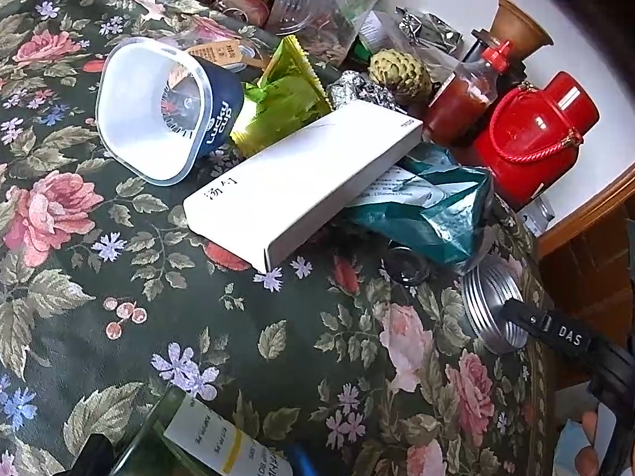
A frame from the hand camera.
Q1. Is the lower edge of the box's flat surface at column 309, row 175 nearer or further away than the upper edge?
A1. nearer

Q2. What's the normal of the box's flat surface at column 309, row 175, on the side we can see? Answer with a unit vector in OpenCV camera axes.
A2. x=0.10, y=-0.68, z=-0.73

